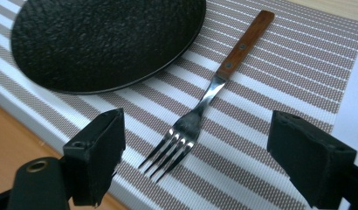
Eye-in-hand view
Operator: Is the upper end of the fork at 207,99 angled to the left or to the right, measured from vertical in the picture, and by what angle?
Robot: 35 degrees right.
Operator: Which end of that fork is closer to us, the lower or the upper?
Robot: Lower.
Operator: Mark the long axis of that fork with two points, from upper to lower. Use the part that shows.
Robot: 269,11 and 150,178
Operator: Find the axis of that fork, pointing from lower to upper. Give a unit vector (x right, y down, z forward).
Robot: x=0.58, y=-0.78, z=0.22
